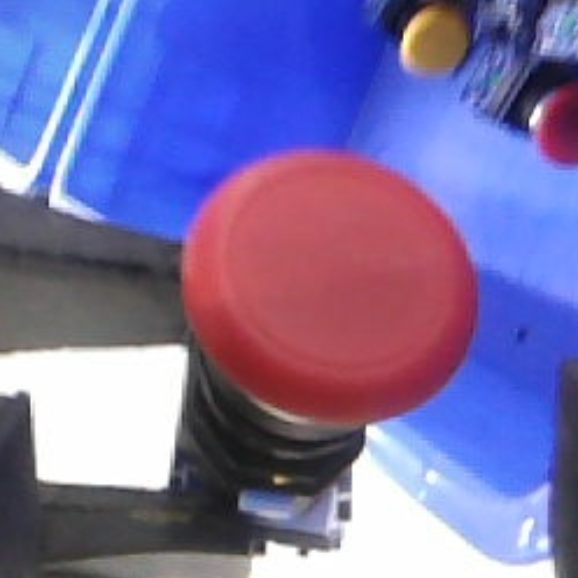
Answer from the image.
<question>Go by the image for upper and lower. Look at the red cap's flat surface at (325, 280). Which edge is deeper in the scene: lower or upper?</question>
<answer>Upper</answer>
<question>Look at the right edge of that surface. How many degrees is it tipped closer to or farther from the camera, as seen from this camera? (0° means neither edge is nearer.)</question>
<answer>9° farther</answer>
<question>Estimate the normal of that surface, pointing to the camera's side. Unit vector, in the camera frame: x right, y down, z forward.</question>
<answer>(0.11, -0.43, -0.90)</answer>
